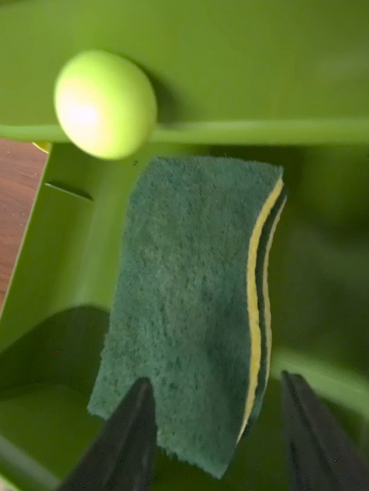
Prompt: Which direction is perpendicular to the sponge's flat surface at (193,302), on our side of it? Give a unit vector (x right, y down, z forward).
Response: x=-0.40, y=-0.18, z=-0.90

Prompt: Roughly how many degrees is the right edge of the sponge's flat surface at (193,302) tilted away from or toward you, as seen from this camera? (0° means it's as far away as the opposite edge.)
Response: toward by 22°

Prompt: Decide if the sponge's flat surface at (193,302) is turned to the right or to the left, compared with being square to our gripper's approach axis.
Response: left

